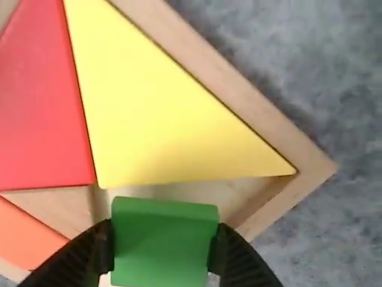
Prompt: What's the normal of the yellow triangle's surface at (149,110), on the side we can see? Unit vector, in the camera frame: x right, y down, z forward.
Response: x=0.09, y=0.35, z=-0.93

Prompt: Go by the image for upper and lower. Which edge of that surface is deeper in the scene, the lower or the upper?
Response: the lower edge

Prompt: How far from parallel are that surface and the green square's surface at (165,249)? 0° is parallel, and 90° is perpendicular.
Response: 4 degrees

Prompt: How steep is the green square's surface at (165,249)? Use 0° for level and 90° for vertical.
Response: 4 degrees

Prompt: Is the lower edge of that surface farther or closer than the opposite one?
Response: farther

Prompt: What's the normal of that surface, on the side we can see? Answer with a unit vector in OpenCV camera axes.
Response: x=0.02, y=0.33, z=-0.95

